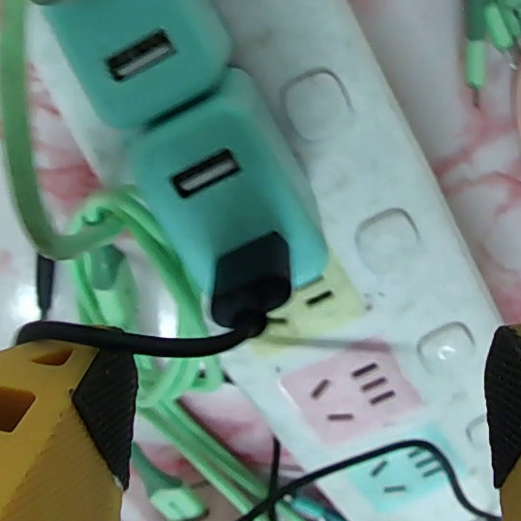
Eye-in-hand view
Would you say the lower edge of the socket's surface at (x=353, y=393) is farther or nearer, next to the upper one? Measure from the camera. farther
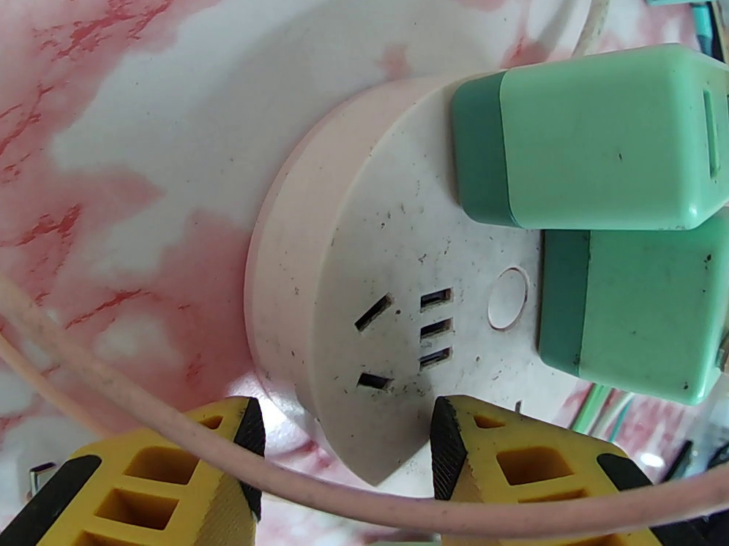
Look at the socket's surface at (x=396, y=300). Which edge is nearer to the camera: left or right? left
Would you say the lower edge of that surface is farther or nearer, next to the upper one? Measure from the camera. farther
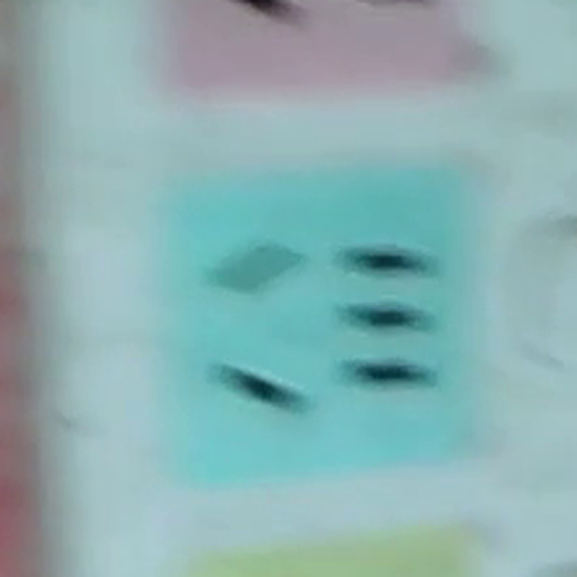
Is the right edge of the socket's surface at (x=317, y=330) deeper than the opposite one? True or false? true
